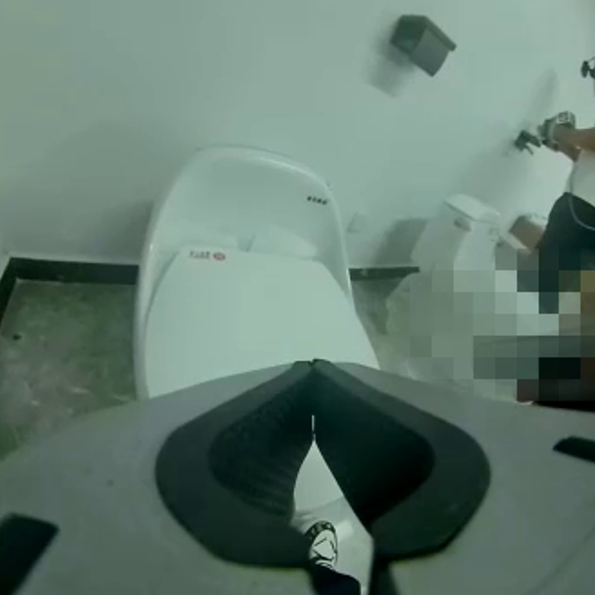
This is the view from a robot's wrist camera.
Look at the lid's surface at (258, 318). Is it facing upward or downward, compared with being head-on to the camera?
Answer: up
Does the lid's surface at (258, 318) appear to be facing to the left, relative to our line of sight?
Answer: no
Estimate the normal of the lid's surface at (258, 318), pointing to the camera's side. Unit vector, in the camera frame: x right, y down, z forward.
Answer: (0.38, -0.58, -0.72)
